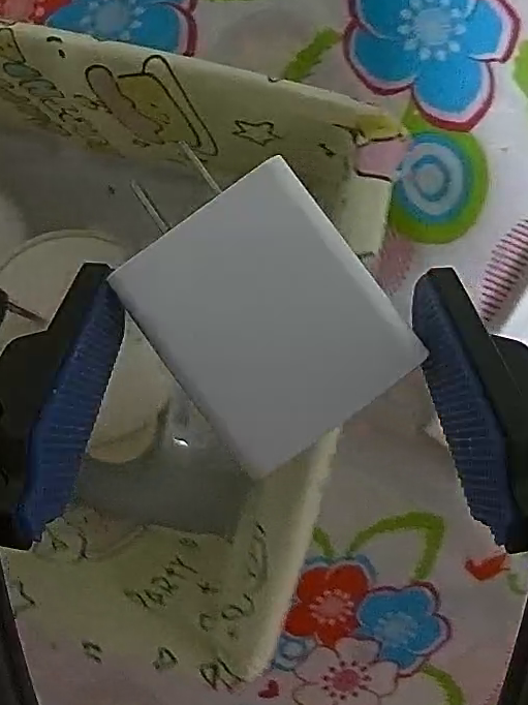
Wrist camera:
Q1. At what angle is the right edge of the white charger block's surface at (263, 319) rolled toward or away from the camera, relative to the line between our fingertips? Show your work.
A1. Normal (right, down, forward): x=-0.09, y=0.09, z=-0.99
Line between the fingertips: x=1.00, y=0.00, z=0.00
Result: toward by 5°

